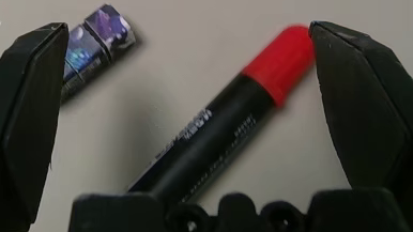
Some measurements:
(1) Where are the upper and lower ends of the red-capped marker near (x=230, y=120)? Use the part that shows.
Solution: (x=312, y=33) and (x=145, y=209)
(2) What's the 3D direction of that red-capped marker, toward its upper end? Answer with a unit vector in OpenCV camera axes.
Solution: (0.68, -0.68, 0.26)
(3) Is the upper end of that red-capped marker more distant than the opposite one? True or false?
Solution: True
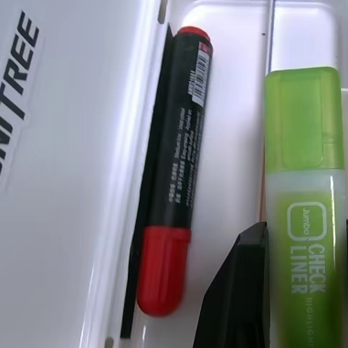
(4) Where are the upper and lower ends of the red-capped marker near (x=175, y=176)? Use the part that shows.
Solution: (x=195, y=27) and (x=157, y=316)
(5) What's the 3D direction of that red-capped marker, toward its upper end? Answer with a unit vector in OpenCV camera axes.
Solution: (0.14, -0.93, 0.33)
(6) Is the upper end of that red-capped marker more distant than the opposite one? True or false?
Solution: True
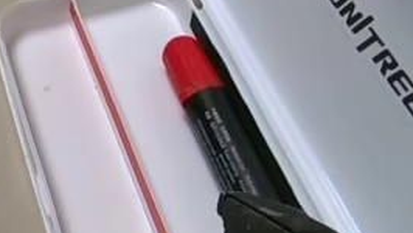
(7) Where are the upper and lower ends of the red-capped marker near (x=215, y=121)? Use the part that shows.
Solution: (x=175, y=38) and (x=256, y=206)
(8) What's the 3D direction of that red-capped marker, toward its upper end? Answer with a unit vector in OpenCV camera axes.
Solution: (-0.36, -0.78, 0.51)
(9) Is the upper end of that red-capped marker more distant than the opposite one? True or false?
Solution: True
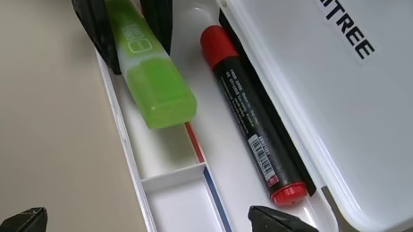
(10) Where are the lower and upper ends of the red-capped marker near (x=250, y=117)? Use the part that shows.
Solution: (x=291, y=204) and (x=208, y=27)
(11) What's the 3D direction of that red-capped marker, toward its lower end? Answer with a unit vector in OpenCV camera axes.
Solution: (0.33, 0.77, -0.54)
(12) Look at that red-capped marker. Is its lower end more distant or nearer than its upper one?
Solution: Nearer
